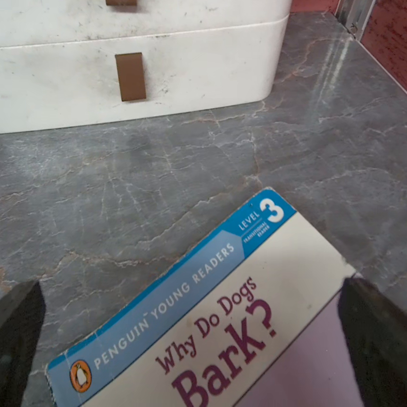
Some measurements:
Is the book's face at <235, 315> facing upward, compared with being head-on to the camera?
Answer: yes
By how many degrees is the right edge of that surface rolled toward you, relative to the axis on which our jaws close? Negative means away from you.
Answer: 6
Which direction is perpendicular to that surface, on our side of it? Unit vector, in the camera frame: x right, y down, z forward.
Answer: x=-0.06, y=-0.43, z=-0.90
